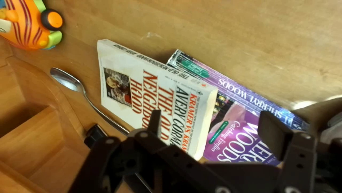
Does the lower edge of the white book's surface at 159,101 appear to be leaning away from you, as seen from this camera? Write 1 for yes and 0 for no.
1

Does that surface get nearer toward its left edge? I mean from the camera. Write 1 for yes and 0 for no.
0

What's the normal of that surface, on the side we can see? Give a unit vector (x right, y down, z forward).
(-0.57, 0.42, -0.71)

